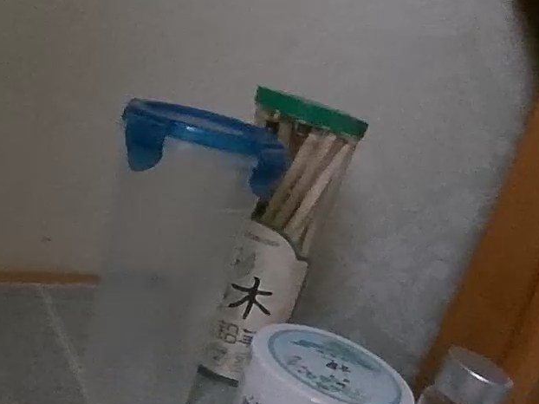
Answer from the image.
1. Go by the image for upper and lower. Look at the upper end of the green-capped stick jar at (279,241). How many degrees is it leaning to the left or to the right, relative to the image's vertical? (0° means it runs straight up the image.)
26 degrees right
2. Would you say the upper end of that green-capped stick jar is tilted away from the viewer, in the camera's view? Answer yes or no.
no
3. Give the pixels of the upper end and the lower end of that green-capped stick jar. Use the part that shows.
(341,110) and (215,375)
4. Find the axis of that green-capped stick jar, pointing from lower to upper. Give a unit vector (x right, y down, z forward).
x=0.41, y=-0.90, z=-0.13
